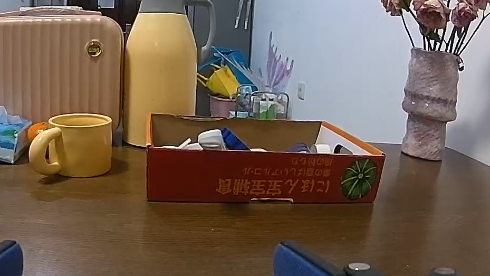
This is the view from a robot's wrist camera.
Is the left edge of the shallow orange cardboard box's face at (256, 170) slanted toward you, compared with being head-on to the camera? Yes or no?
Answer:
Yes
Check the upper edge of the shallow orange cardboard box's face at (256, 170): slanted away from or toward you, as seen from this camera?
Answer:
Toward
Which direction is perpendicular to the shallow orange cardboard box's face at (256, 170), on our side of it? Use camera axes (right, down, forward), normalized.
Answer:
x=0.22, y=0.30, z=-0.93
